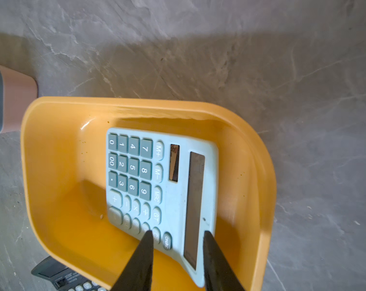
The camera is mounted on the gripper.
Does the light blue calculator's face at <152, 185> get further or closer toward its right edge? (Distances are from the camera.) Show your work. Normal (right, down, forward): x=-0.48, y=0.12, z=-0.87
Result: Closer
